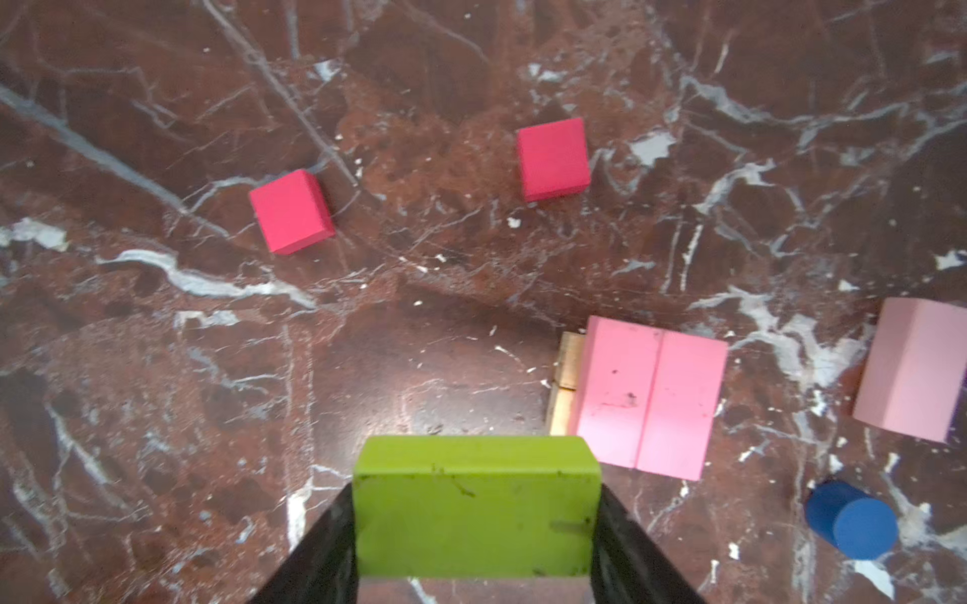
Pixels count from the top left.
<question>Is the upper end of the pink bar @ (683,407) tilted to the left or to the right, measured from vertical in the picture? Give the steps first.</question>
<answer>Ends: upper (701,336); lower (664,481)
Result: Right.</answer>
